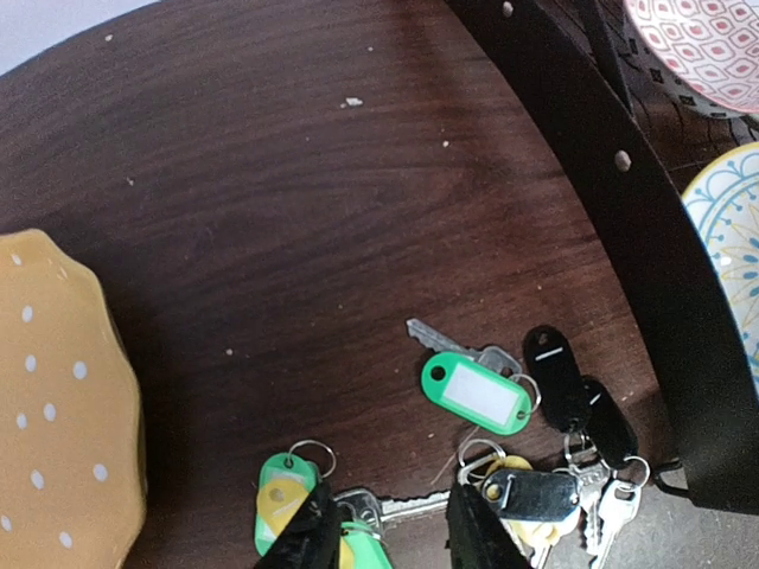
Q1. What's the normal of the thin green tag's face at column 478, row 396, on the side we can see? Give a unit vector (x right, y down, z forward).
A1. (-0.03, -0.30, -0.95)

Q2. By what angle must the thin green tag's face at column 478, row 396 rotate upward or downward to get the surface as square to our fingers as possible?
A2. Turn it 41° downward

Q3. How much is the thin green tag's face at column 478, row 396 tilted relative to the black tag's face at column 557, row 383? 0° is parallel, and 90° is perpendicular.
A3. 3°

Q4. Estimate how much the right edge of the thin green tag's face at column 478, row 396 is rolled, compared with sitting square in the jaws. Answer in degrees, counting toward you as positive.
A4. -1

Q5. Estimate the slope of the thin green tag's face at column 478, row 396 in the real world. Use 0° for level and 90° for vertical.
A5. 5°

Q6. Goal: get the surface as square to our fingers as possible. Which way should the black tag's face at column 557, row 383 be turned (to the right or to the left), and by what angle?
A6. 0°

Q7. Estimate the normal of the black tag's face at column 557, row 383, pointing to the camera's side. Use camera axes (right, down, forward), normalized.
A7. (-0.05, -0.35, -0.93)

